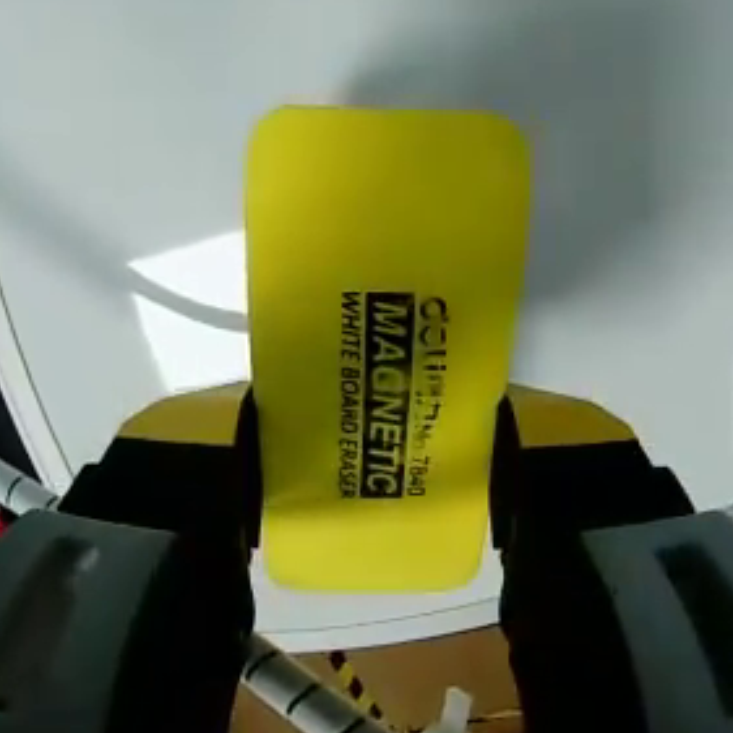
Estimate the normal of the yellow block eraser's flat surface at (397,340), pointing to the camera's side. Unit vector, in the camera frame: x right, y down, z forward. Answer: x=0.03, y=0.38, z=-0.92
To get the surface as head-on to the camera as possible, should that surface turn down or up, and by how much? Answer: turn it 20 degrees up
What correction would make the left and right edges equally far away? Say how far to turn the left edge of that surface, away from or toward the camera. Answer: turn it 5 degrees away from the camera
